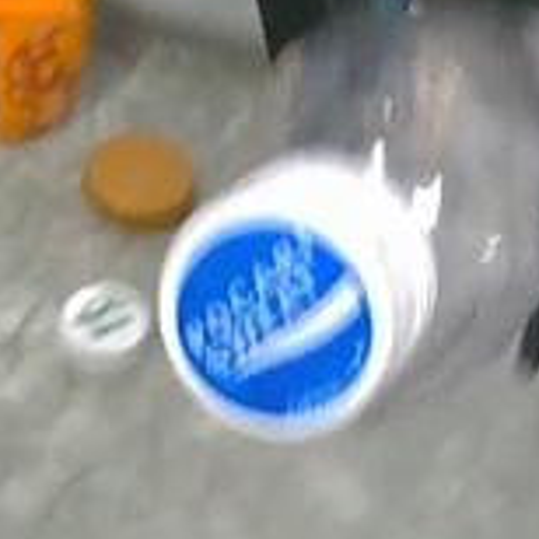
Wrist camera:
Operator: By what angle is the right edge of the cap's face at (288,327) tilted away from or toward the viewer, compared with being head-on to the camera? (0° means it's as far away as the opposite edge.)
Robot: Toward by 13°.
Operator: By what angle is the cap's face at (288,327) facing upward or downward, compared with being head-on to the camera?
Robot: Down by 13°.
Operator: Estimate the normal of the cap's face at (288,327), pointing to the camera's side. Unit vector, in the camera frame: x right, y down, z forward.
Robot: [-0.24, 0.17, -0.96]
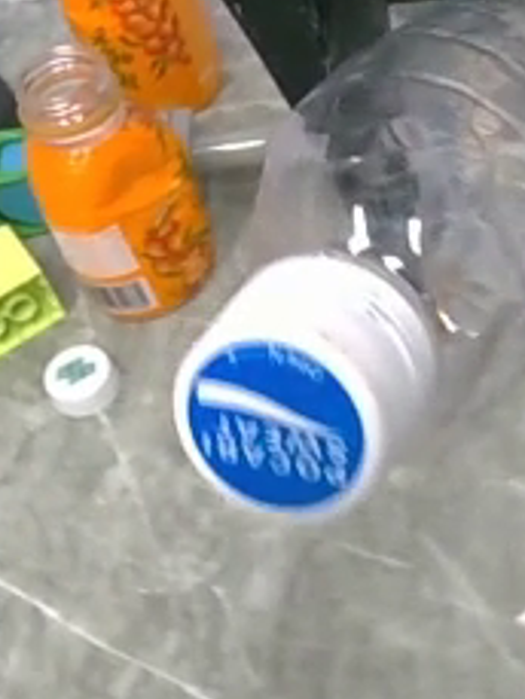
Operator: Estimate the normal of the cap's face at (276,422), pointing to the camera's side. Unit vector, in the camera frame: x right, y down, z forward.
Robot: [-0.42, 0.46, -0.78]
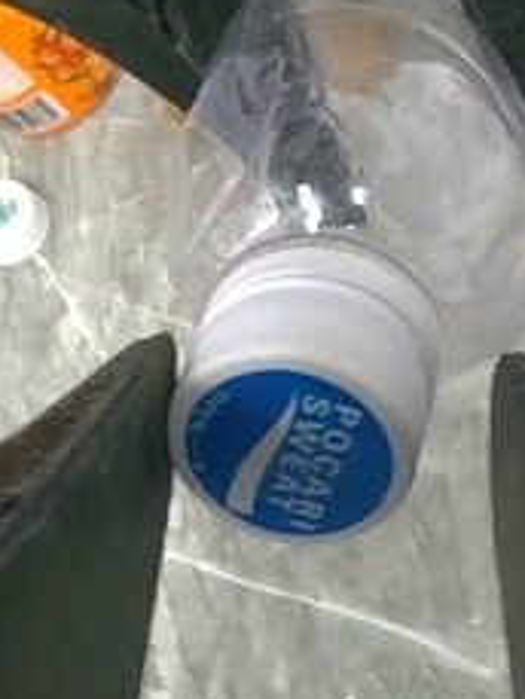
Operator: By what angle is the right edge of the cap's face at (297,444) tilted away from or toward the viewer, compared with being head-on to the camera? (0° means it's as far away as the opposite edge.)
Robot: Toward by 15°.
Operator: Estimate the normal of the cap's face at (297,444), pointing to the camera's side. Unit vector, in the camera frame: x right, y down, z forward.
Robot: [-0.24, 0.51, -0.83]
